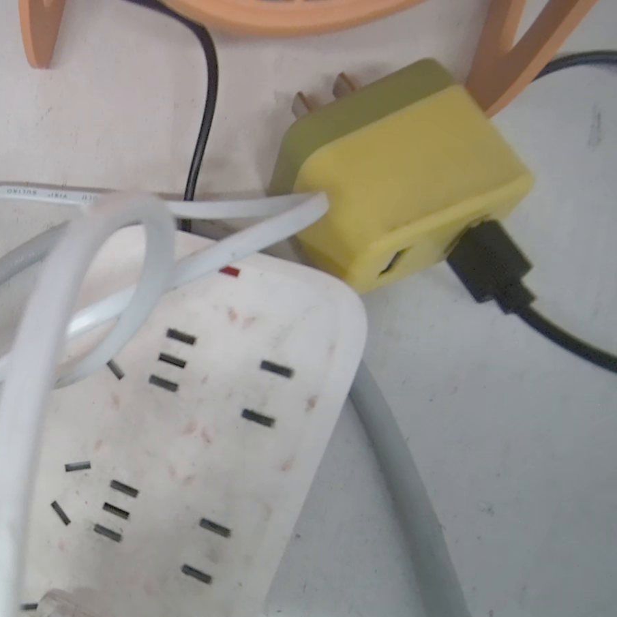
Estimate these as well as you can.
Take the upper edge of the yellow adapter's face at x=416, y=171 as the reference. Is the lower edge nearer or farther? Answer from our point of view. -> nearer
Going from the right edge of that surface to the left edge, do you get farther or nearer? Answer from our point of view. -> nearer
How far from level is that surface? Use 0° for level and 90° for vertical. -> 4°
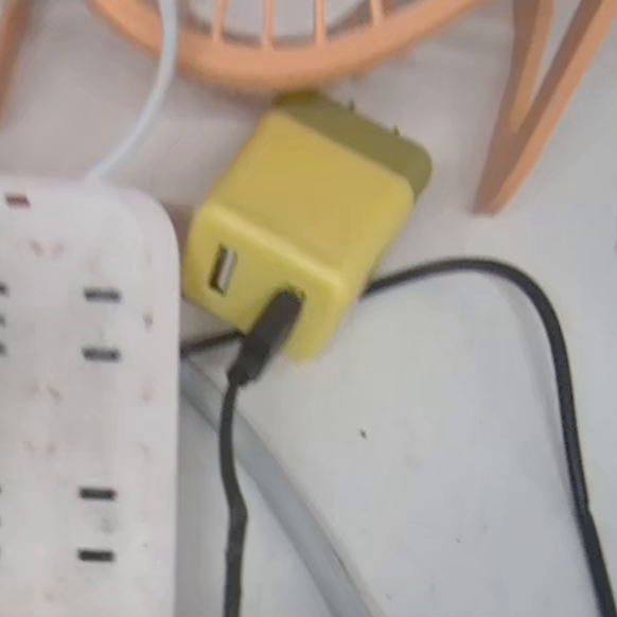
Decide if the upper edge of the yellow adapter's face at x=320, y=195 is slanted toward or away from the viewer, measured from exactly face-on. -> away
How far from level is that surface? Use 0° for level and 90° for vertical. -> 3°
